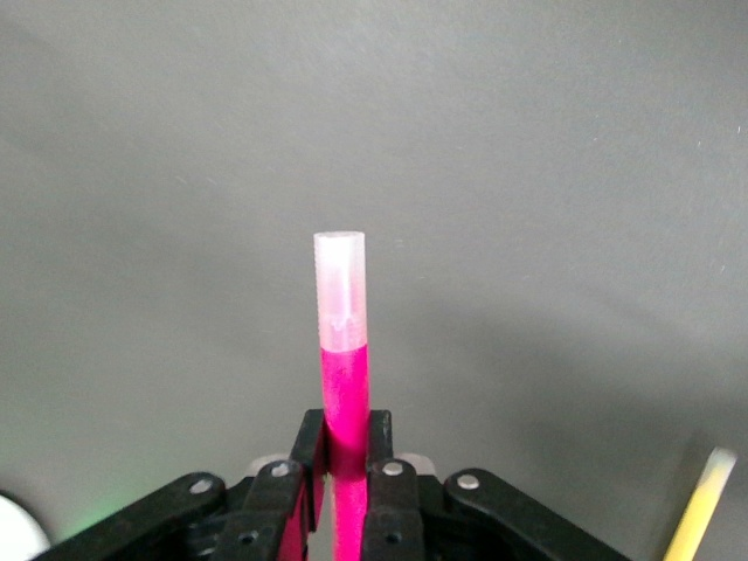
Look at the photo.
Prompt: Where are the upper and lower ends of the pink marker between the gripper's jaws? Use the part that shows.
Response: [341, 232] and [350, 560]

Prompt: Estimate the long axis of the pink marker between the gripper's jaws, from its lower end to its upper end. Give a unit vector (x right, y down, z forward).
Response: [-0.01, -0.98, -0.21]

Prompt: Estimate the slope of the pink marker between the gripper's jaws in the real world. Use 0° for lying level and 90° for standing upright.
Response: 1 degree

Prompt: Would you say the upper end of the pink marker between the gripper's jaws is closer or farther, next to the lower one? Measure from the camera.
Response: closer

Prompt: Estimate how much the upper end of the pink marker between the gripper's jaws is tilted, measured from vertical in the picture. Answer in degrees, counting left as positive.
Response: 2

